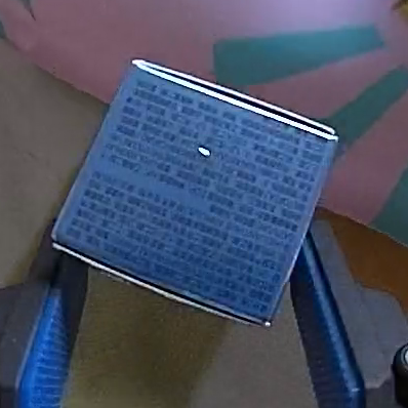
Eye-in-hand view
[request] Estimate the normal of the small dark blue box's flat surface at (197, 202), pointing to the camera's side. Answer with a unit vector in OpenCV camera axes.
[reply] (-0.03, -0.17, -0.98)
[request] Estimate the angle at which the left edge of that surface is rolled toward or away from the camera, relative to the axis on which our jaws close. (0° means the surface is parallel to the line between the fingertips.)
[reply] 4 degrees away
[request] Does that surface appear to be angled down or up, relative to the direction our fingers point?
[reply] up
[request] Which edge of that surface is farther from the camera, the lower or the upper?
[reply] upper
